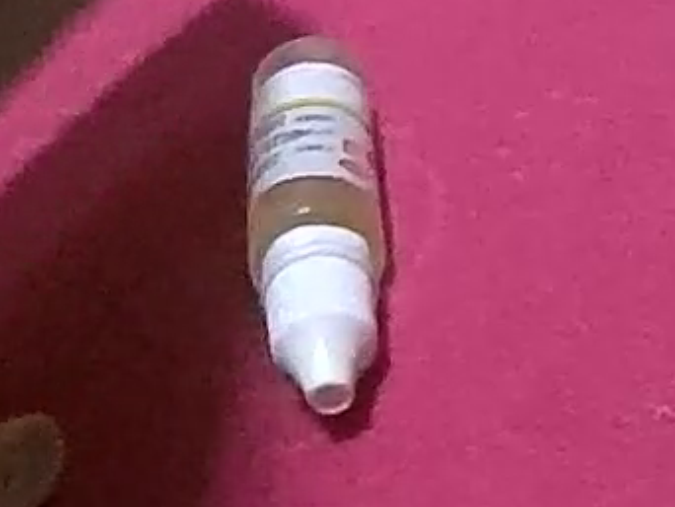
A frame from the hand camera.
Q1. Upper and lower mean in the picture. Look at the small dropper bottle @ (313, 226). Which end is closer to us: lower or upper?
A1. The lower end

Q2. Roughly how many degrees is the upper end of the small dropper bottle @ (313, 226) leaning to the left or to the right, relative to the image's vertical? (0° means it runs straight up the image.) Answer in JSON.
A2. {"direction": "left", "degrees": 3}

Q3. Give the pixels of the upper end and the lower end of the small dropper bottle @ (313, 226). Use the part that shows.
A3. (308, 36) and (331, 415)

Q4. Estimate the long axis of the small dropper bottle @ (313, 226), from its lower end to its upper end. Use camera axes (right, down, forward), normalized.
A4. [-0.08, -0.77, 0.63]

